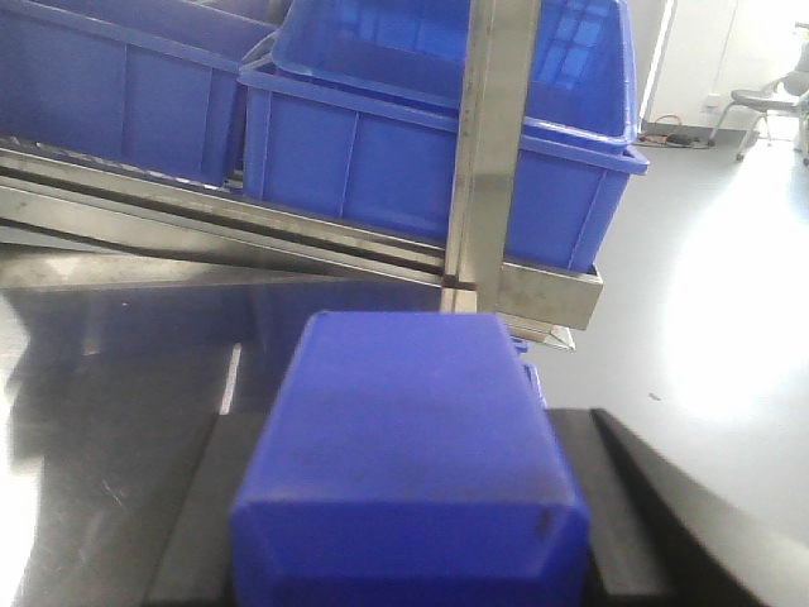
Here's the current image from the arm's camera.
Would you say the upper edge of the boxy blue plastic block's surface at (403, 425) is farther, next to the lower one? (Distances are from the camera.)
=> Yes.
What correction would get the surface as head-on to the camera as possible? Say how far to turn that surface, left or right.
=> Turn it 2° right.
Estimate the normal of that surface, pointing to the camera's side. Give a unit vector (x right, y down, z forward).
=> [-0.02, -0.92, -0.39]
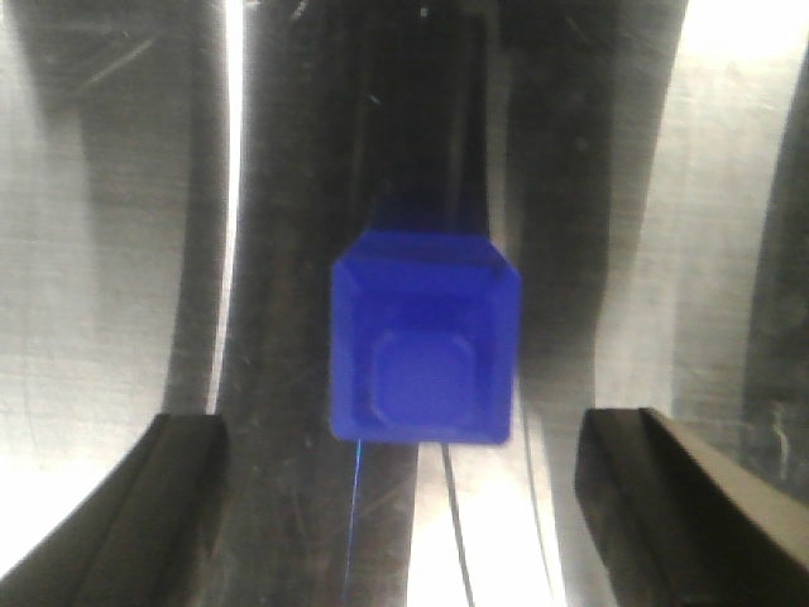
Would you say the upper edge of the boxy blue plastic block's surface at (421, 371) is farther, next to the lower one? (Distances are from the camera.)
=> No.
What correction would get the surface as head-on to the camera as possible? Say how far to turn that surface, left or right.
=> 0°.
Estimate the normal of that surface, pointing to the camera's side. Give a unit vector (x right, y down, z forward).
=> [-0.03, 0.17, -0.98]
